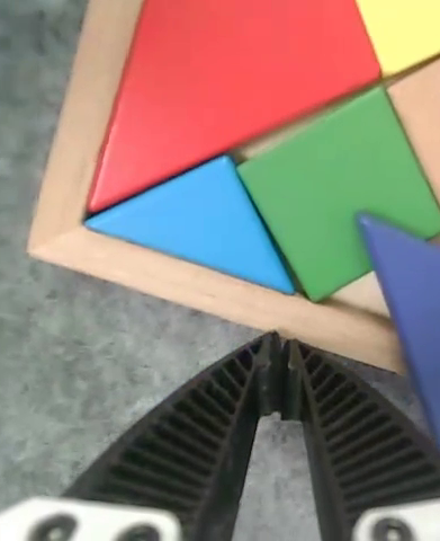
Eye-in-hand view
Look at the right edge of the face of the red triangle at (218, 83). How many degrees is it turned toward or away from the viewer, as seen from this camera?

5 degrees toward the viewer

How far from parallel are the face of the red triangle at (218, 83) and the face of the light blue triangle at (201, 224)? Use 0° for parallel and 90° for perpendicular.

1 degree

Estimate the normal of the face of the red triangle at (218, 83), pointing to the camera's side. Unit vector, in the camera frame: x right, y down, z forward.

[-0.09, 0.24, -0.97]

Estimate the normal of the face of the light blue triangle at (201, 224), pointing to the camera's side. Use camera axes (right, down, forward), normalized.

[-0.09, 0.26, -0.96]

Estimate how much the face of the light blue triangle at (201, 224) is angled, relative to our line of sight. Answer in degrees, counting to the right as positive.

-7

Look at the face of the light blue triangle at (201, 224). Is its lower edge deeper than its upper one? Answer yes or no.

yes

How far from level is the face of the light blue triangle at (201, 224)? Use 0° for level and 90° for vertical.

2 degrees

